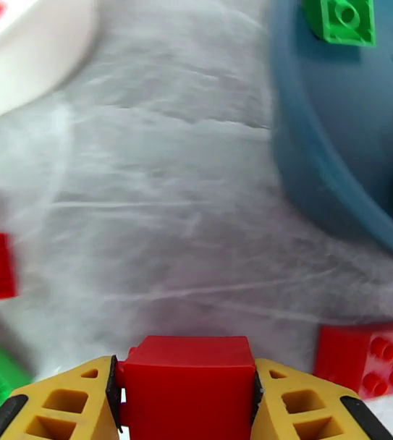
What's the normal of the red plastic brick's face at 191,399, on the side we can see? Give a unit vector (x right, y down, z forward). (-0.05, -0.05, -1.00)
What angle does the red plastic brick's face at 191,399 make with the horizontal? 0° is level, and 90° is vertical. 4°
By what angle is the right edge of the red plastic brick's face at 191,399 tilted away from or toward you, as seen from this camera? 5° toward
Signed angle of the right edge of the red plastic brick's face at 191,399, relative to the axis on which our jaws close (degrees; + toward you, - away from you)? 6
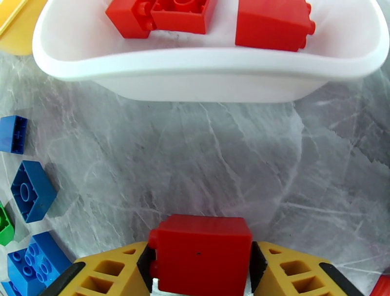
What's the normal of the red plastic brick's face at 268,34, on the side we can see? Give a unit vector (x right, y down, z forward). (-0.17, 0.98, -0.10)
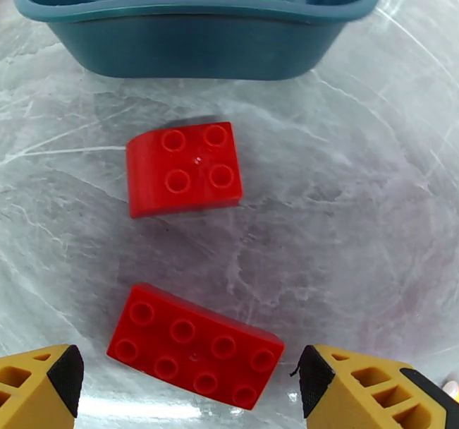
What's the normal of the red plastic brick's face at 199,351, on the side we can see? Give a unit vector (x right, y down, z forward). (0.09, -0.18, -0.98)
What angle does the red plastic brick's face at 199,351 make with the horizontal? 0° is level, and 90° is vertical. 2°
